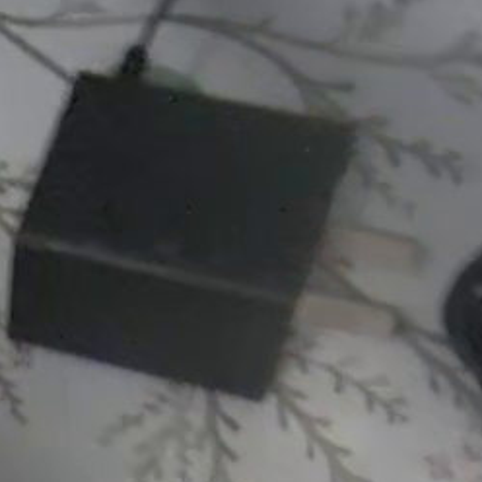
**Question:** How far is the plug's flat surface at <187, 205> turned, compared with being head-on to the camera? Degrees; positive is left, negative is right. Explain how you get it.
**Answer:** Normal (right, down, forward): x=0.13, y=-0.65, z=-0.75
Result: -7

